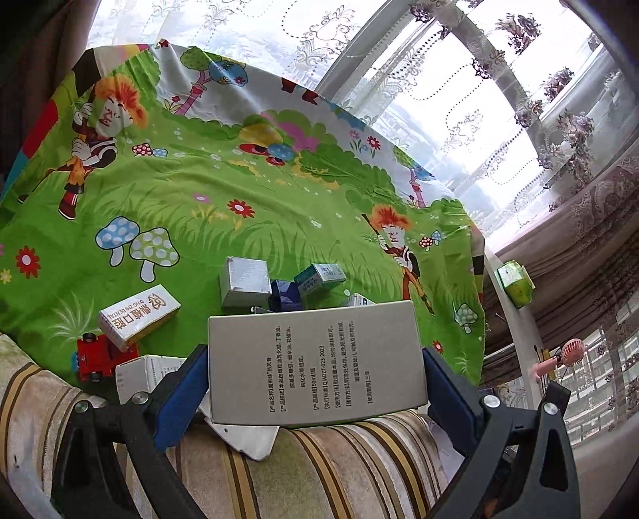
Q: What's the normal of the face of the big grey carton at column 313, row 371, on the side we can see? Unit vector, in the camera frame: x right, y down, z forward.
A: (0.04, -0.47, -0.88)
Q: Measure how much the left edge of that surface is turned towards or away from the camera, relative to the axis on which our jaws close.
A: towards the camera by 1 degree
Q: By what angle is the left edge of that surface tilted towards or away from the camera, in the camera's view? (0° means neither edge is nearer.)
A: towards the camera by 1 degree
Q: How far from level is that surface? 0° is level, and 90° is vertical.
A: 32 degrees
